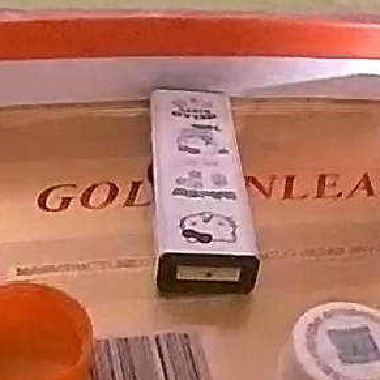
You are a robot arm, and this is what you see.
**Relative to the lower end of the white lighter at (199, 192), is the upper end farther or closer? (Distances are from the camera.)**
farther

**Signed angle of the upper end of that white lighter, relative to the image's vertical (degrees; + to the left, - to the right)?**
5

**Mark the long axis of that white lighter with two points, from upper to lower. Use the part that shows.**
(190, 86) and (208, 299)

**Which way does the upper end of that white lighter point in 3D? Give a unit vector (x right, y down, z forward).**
(-0.05, -0.64, 0.77)

